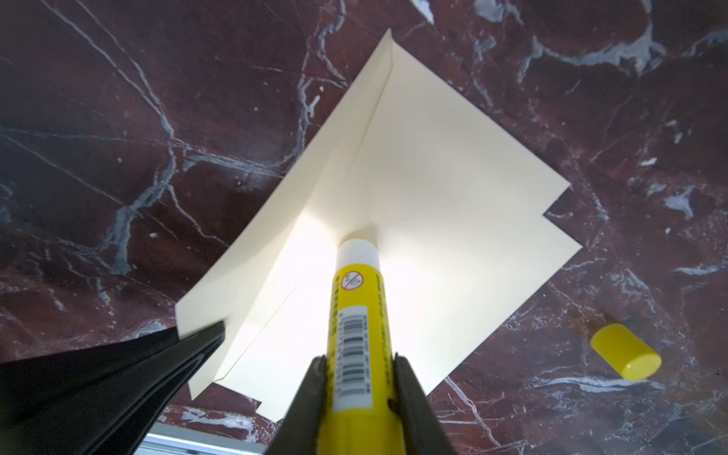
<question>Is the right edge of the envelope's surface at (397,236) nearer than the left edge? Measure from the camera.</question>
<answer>No.</answer>
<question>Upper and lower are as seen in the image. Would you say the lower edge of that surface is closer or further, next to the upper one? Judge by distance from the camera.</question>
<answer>Further.</answer>
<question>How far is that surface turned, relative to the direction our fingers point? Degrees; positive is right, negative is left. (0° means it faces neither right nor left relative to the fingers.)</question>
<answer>5</answer>
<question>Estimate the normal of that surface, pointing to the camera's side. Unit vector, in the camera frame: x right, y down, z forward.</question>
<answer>x=0.10, y=0.45, z=-0.89</answer>
